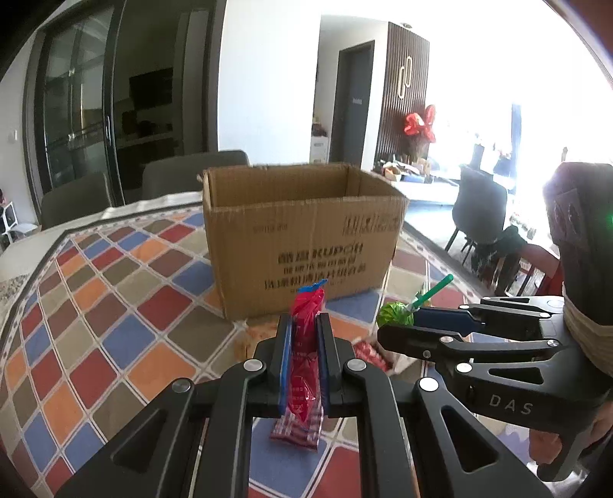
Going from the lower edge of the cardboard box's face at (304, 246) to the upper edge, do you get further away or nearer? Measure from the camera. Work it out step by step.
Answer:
Normal (right, down, forward): x=0.35, y=0.54, z=-0.77
Result: Nearer
